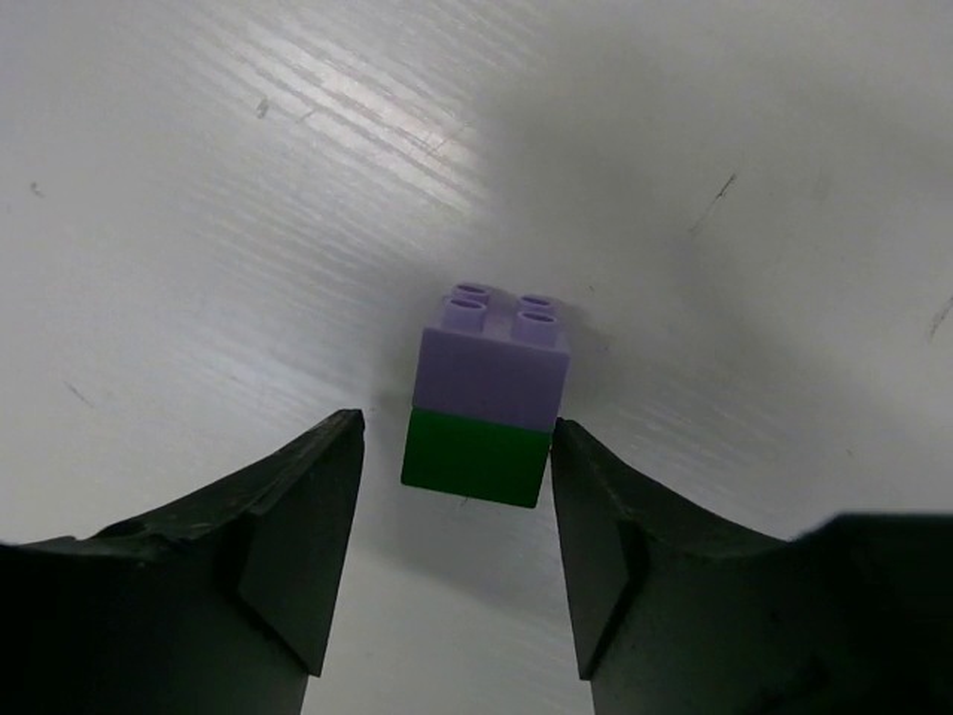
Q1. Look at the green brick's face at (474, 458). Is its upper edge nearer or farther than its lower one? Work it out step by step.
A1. Normal (right, down, forward): x=-0.07, y=0.32, z=-0.94
Result: Nearer.

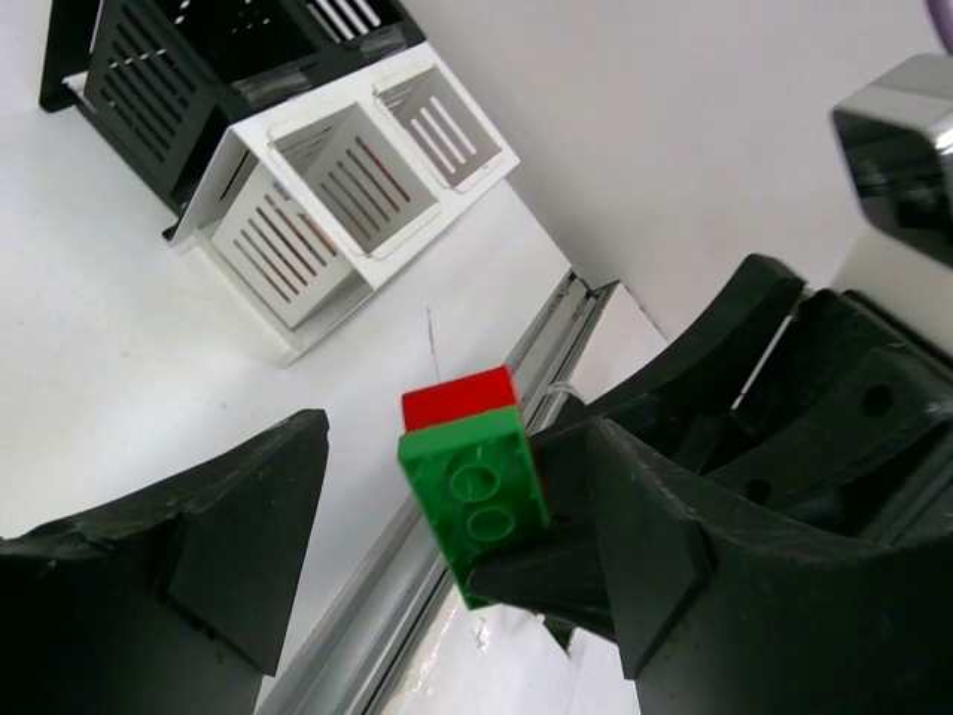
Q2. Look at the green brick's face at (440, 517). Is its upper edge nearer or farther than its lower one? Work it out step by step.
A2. Normal (right, down, forward): x=0.09, y=0.53, z=-0.85
Result: Nearer.

